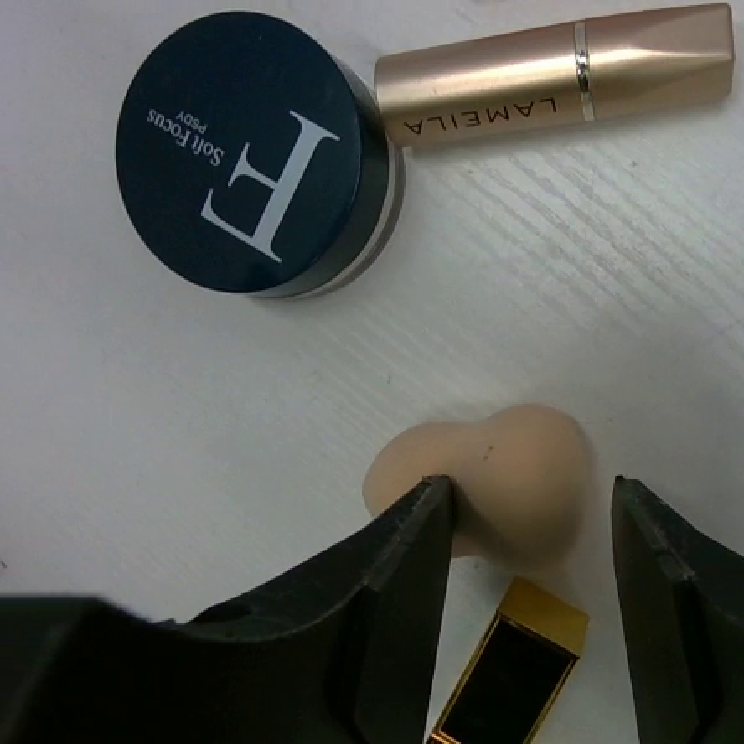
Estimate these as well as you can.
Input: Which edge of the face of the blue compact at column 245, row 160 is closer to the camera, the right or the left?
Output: Right.
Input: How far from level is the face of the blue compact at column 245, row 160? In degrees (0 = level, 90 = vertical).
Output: 2 deg.
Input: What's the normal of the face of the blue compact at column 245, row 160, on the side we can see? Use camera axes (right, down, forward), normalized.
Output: x=-0.40, y=0.09, z=-0.91
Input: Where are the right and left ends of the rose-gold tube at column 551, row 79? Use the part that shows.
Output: column 734, row 52 and column 376, row 106
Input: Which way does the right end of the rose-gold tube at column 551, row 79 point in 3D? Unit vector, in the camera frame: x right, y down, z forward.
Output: x=0.91, y=-0.07, z=-0.41
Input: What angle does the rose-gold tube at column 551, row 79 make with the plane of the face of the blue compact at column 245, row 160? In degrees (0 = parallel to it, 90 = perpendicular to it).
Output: 0 deg.
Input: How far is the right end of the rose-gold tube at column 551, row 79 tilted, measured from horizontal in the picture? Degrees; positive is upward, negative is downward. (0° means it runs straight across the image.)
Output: 9
